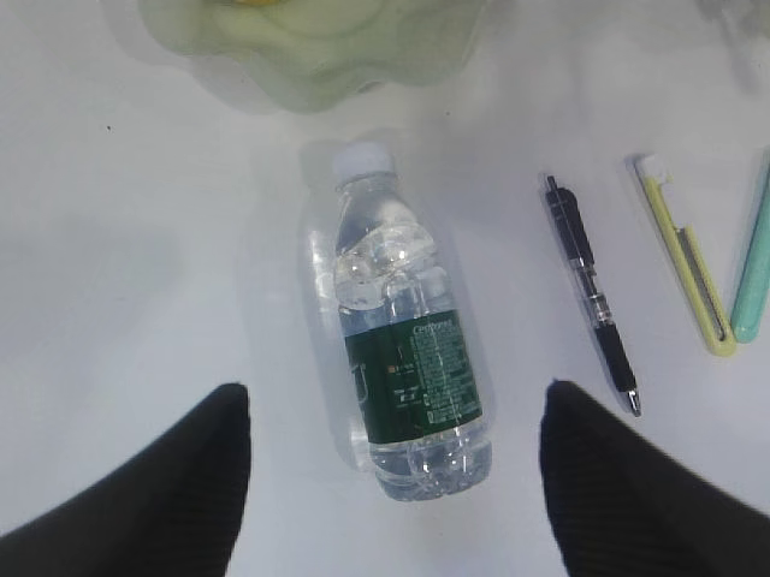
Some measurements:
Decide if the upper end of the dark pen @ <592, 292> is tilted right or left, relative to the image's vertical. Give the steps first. Ends: upper <552, 174>; lower <635, 417>
Result: Left
